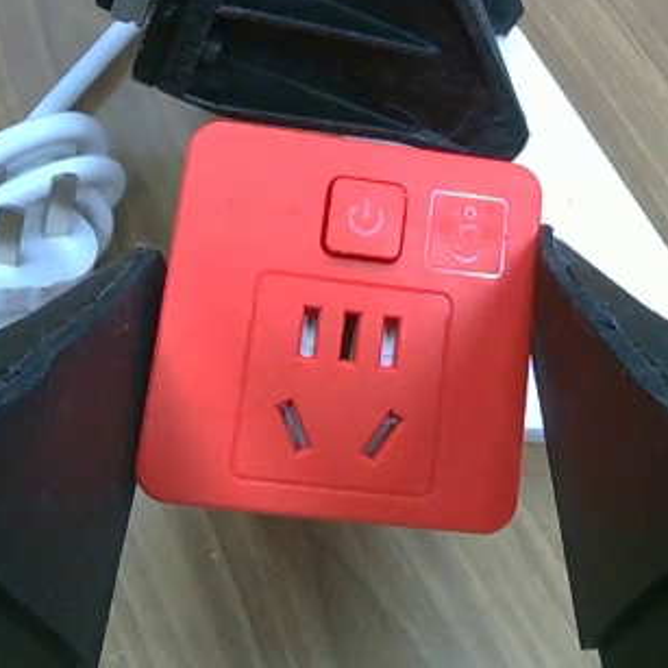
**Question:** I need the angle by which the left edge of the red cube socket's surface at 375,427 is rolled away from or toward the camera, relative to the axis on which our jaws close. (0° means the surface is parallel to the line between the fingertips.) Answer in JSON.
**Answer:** {"direction": "toward", "degrees": 8}

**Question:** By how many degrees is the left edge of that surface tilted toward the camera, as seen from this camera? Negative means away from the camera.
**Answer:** 7

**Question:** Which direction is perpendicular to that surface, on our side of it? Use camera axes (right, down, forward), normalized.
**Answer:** x=0.08, y=-0.03, z=-1.00

